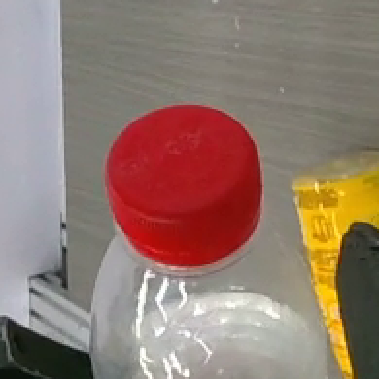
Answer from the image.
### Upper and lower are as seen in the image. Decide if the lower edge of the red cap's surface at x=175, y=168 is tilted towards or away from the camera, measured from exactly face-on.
Towards the camera

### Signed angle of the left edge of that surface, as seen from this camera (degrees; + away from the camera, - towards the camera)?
11

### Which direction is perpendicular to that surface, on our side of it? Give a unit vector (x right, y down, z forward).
x=-0.15, y=-0.49, z=-0.86

